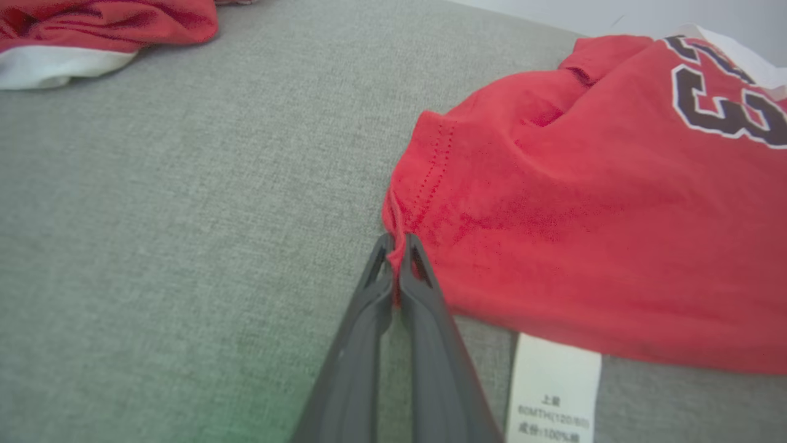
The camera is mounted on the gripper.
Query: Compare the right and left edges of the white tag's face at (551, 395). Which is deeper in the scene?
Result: Right
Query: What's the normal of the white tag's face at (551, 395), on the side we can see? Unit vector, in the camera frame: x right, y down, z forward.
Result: x=0.09, y=-0.49, z=-0.87
